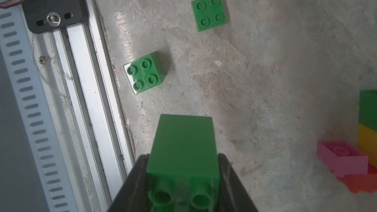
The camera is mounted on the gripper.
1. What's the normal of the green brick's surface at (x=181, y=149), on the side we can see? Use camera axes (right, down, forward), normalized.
(0.02, -0.85, -0.53)
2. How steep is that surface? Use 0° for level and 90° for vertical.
77 degrees
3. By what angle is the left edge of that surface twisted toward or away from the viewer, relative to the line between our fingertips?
0 degrees
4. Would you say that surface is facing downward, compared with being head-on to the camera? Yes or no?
no
